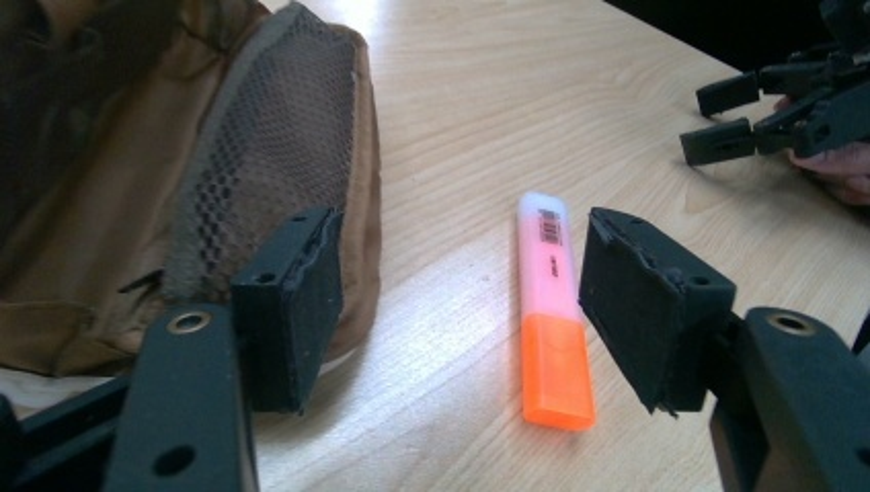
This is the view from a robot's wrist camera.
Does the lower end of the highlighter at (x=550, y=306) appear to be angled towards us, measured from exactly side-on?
Yes
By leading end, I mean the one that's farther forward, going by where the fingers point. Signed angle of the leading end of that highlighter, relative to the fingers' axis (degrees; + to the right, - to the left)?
7
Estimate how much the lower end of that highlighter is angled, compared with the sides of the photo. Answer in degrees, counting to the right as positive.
5
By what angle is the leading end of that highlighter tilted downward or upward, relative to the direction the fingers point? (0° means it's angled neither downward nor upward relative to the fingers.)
Upward by 28 deg
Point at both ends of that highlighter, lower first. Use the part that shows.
(x=561, y=429) and (x=539, y=192)
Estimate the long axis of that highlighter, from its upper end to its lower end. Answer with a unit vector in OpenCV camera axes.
[-0.10, 0.71, -0.70]
